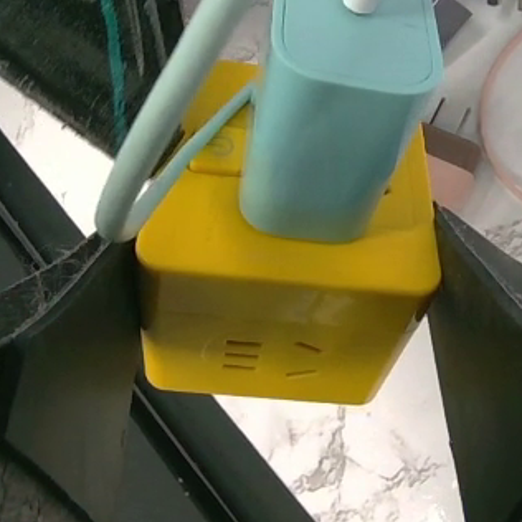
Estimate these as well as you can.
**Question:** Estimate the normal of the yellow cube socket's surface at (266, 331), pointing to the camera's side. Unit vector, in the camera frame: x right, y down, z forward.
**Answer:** [-0.04, 0.82, -0.56]

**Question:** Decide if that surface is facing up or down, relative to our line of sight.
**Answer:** down

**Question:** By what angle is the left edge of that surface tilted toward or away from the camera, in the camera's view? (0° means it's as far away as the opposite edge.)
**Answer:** away by 4°

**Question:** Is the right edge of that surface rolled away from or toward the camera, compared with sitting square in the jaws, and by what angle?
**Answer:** toward by 1°

